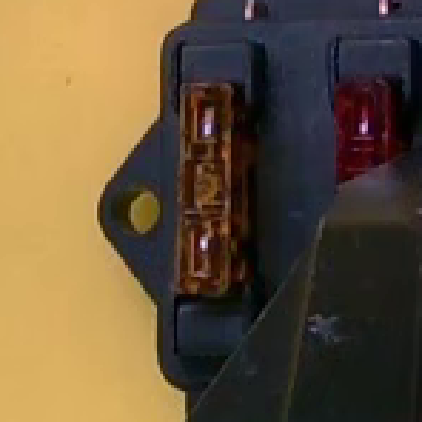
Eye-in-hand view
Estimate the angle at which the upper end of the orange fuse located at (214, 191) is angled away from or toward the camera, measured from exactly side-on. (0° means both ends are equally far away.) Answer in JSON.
{"direction": "away", "degrees": 4}
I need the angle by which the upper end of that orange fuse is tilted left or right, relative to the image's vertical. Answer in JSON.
{"direction": "right", "degrees": 2}
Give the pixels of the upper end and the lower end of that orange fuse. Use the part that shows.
(218, 83) and (209, 300)
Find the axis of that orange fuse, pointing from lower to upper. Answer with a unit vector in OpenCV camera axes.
[0.03, -1.00, 0.06]
